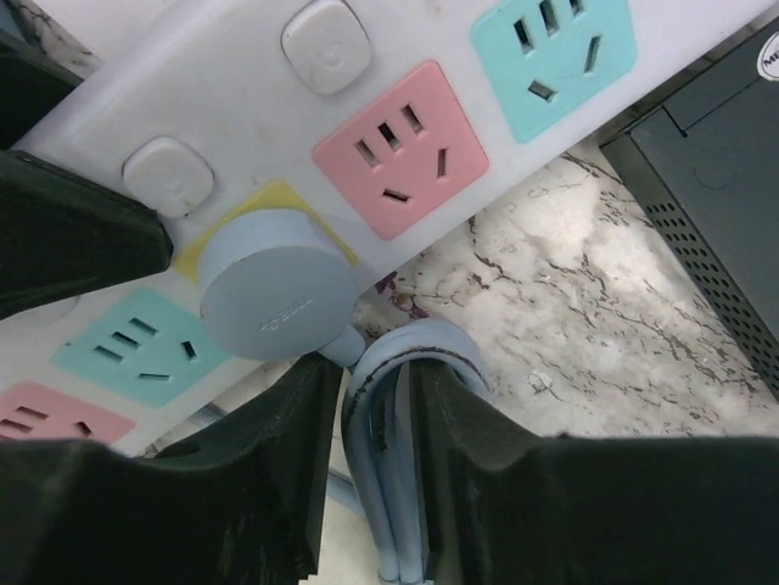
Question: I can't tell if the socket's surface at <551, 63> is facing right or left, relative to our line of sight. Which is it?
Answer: Right.

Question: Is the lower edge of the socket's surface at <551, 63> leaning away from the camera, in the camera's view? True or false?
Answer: True.

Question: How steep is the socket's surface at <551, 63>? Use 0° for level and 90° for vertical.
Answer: 41 degrees.

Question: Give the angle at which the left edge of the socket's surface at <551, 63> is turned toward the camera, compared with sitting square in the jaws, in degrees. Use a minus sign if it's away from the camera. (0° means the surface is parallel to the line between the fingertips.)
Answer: 17

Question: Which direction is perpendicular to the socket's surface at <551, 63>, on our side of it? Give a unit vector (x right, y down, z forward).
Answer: x=0.29, y=0.61, z=-0.74

